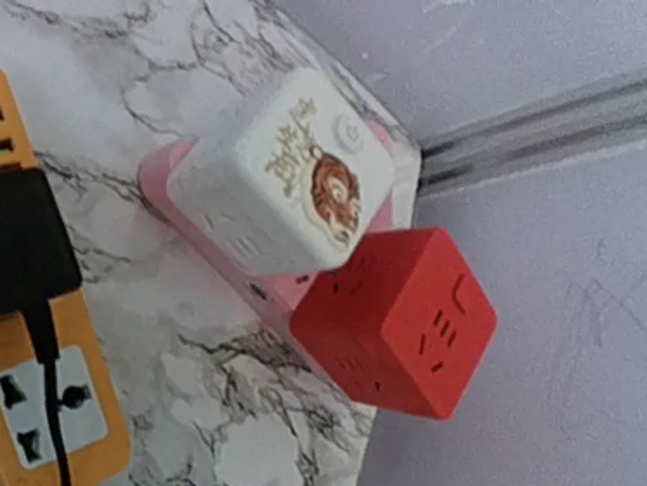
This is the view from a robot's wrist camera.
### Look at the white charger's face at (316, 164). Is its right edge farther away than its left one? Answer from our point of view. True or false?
true

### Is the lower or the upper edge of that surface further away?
the upper edge

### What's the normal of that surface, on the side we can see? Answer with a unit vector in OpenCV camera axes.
x=0.63, y=-0.10, z=-0.77

